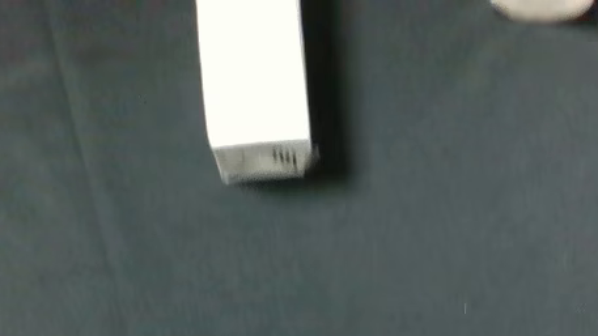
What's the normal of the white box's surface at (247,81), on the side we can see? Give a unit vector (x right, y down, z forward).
(0.04, -0.29, -0.96)
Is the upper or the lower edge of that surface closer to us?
lower
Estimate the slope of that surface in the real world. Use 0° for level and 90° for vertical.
1 deg
